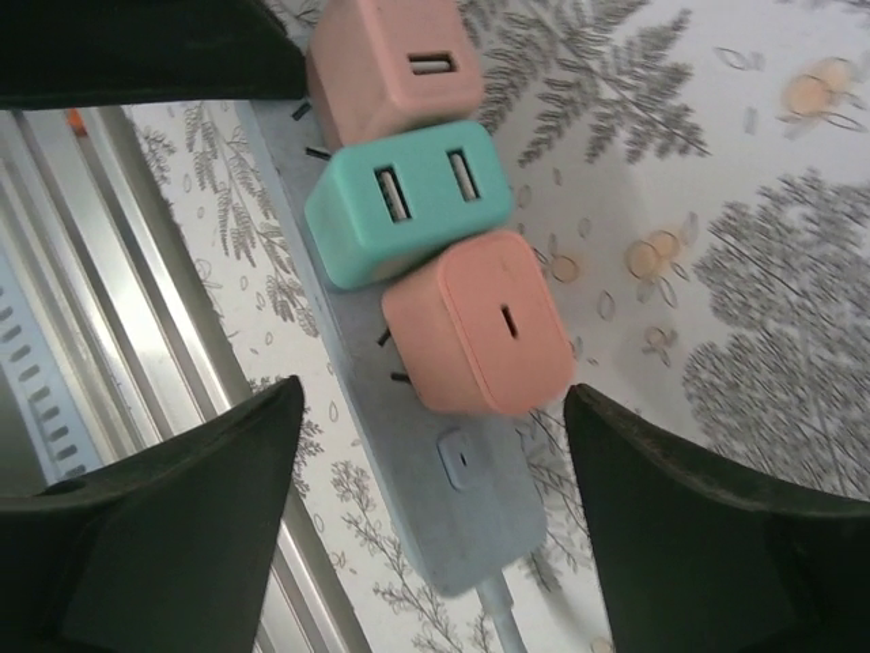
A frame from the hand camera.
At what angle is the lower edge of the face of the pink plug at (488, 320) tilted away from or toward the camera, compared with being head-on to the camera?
3 deg toward
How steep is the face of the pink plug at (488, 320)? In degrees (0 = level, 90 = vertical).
46 deg
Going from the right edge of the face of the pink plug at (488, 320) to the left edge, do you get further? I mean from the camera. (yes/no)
No
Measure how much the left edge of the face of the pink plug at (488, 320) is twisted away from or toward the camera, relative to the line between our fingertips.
25 deg toward
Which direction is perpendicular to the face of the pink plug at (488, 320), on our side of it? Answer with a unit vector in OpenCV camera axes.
(0.41, -0.03, -0.91)
